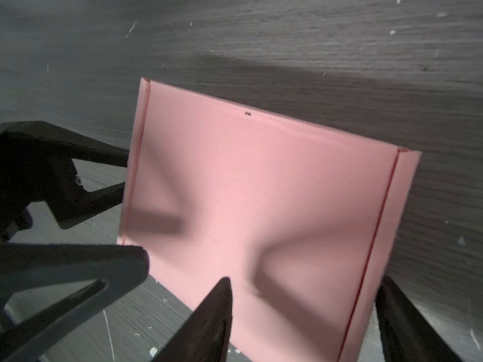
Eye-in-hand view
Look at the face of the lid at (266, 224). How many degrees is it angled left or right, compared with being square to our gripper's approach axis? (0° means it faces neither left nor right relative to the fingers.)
29 degrees left

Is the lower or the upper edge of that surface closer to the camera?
the upper edge

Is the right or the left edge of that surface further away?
the left edge

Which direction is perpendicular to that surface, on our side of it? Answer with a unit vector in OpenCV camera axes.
[-0.65, 0.09, -0.76]

